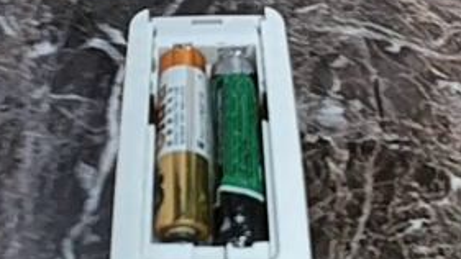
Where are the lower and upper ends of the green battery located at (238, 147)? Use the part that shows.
(241, 245) and (234, 49)
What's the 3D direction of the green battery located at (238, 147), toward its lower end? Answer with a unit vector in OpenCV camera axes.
(0.02, 0.82, -0.57)
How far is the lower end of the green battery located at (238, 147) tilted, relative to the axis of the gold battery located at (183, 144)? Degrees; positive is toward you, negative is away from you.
1
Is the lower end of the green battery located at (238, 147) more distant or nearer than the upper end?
nearer
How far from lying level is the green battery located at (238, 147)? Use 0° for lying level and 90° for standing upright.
5°
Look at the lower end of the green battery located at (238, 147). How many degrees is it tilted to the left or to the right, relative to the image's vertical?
2° to the right
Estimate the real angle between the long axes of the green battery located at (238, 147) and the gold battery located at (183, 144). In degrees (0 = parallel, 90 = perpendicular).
2°
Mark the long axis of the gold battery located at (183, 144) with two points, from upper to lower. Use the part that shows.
(182, 46) and (185, 242)
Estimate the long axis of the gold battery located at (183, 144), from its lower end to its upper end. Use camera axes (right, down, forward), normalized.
(-0.06, -0.83, 0.55)
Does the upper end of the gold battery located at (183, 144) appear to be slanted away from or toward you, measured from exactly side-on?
away from me
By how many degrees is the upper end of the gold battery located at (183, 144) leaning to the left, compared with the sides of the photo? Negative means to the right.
1
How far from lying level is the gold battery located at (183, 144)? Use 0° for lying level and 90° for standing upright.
4°
